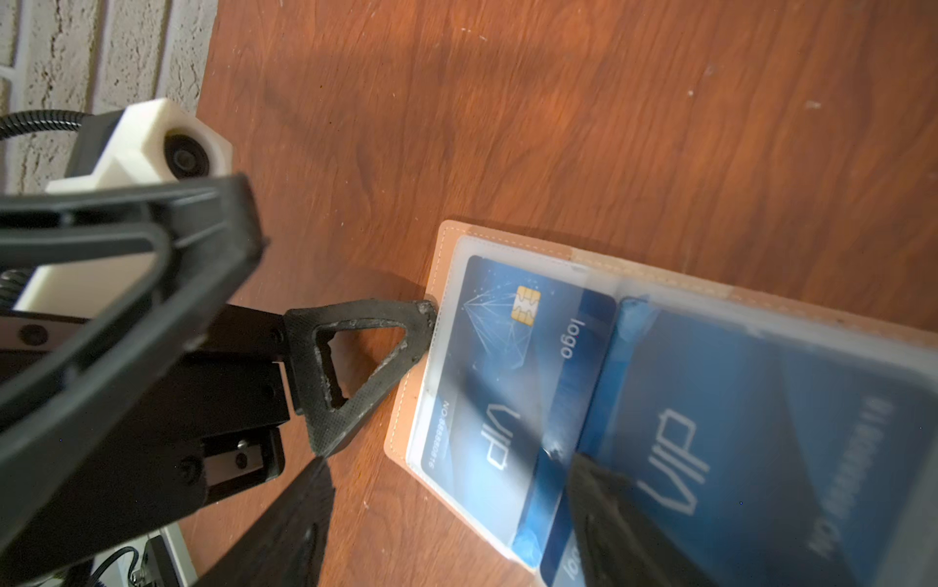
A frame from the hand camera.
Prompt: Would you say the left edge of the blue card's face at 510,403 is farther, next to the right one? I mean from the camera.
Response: Yep

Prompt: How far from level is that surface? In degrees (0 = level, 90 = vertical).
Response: 3 deg

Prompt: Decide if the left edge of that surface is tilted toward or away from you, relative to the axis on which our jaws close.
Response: Away

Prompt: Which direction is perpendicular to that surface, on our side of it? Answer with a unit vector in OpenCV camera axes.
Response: x=-0.57, y=-0.06, z=-0.82

